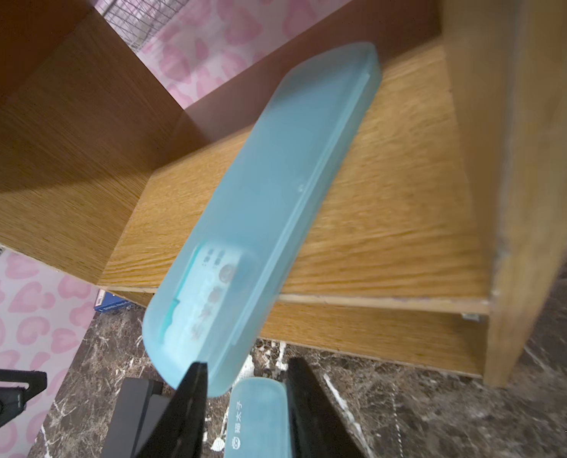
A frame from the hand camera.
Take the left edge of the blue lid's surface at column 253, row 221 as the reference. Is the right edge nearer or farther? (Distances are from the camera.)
Nearer
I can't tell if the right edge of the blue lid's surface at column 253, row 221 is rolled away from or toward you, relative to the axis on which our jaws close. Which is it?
Toward
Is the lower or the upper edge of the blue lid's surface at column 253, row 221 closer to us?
Lower
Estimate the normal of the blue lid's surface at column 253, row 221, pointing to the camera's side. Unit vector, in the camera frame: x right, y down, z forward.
(-0.47, -0.50, -0.73)
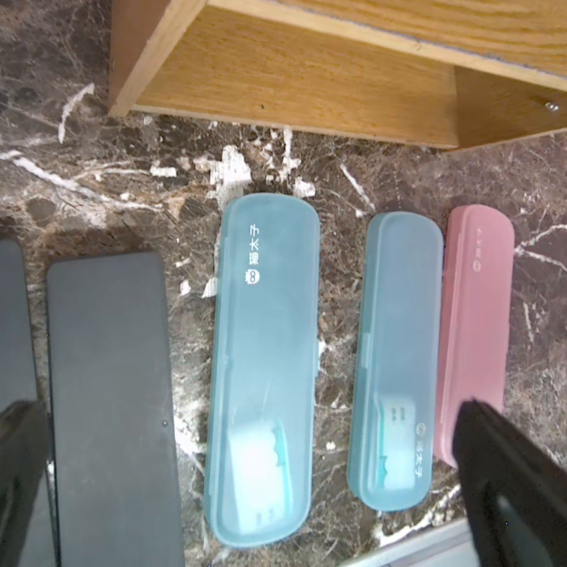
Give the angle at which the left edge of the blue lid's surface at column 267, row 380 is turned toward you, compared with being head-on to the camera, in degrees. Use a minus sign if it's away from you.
28
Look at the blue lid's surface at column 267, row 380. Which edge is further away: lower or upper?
Lower
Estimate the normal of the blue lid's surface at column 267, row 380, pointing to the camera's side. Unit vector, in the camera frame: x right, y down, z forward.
(0.49, 0.09, -0.87)
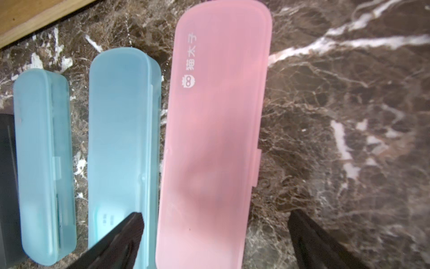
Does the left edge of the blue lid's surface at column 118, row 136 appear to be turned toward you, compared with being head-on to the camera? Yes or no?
No
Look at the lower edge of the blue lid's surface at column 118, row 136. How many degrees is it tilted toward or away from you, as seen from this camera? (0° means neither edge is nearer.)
3° away
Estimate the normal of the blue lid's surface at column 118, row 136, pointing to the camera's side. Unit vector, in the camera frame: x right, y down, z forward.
(-0.27, 0.03, -0.96)
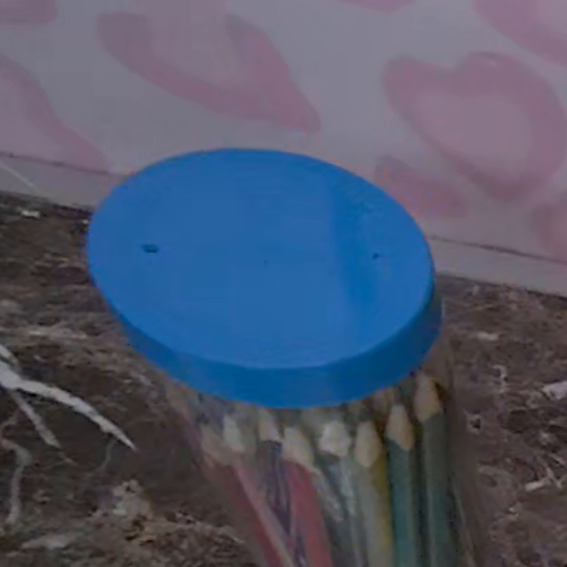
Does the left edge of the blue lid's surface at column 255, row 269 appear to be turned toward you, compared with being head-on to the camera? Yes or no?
No
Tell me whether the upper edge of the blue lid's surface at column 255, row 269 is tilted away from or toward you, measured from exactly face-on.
Away
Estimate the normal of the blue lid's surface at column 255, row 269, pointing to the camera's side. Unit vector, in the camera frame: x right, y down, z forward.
(-0.17, -0.65, -0.74)
